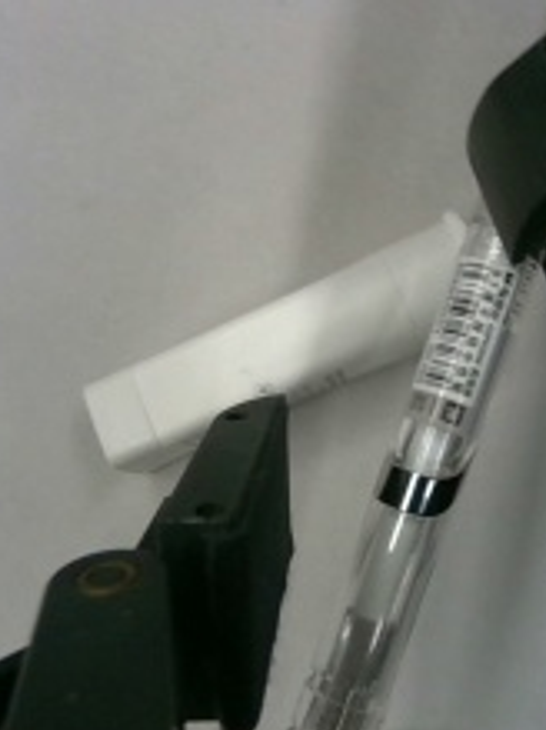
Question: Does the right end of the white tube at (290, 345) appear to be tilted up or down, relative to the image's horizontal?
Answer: Up

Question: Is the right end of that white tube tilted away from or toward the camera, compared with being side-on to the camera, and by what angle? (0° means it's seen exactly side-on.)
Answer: Toward by 7 degrees

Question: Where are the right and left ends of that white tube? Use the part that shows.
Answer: (478, 258) and (96, 436)

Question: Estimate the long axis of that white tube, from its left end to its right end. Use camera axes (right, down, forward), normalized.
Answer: x=0.90, y=-0.42, z=-0.14

